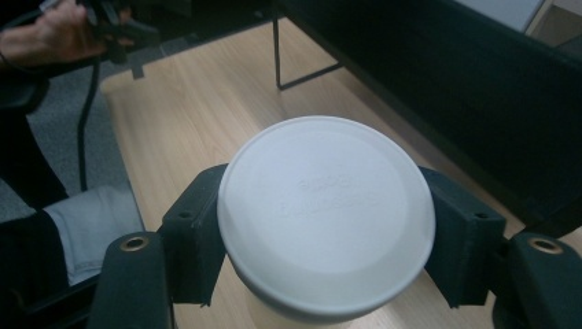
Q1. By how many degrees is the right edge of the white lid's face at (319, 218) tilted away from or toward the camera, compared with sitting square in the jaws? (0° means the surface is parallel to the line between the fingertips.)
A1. 0 degrees

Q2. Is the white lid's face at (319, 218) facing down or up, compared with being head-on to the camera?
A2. Up

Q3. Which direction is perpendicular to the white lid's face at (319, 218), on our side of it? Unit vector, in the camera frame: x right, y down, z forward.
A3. x=0.00, y=-0.57, z=-0.82

